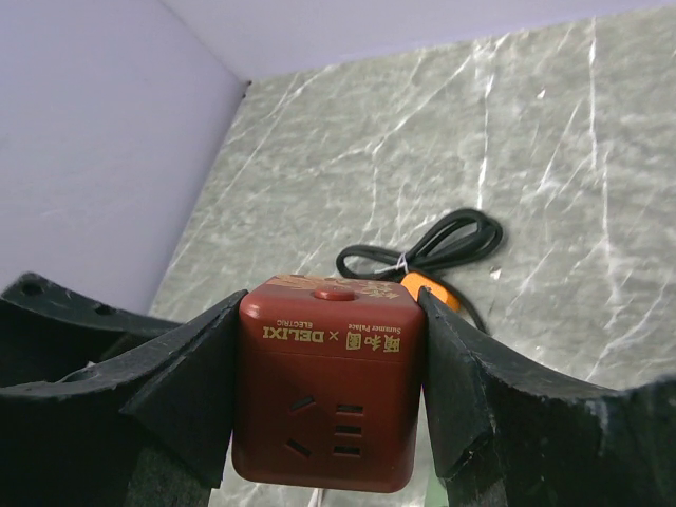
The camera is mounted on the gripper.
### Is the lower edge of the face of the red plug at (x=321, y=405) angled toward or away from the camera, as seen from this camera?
away

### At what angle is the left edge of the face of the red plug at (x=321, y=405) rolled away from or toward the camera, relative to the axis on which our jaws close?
1 degree away

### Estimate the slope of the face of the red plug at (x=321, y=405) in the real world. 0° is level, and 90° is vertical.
42 degrees

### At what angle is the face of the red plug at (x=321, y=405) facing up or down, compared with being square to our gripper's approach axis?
45 degrees up

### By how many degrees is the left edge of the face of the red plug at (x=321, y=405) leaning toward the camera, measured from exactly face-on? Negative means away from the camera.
-5

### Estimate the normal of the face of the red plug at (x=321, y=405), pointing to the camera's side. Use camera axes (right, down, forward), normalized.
(-0.04, 0.09, -1.00)

